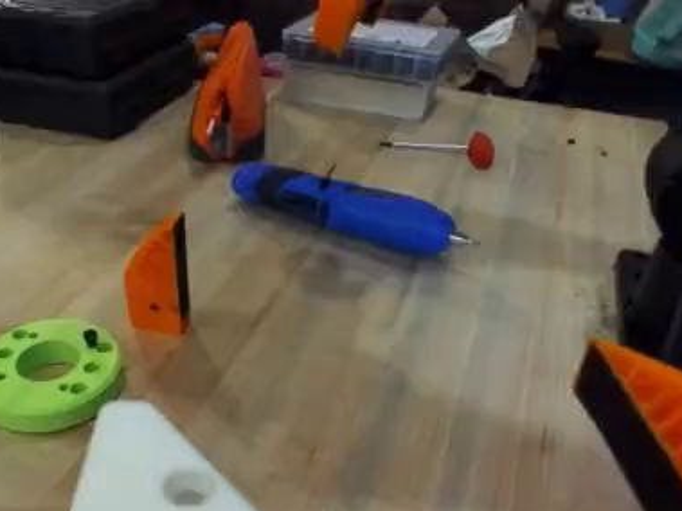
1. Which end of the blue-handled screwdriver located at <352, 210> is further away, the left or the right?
the left end
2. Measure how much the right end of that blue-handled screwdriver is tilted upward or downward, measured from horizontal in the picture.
downward by 16°
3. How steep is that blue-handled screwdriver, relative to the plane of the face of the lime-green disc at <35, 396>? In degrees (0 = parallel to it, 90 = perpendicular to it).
1°
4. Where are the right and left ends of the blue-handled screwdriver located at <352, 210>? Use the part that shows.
<475, 246> and <233, 176>
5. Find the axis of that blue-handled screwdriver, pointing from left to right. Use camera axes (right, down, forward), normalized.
[0.88, 0.29, -0.36]
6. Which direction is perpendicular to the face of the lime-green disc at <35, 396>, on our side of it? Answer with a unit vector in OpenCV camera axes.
[0.08, -0.84, -0.53]
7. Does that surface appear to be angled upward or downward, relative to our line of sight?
upward
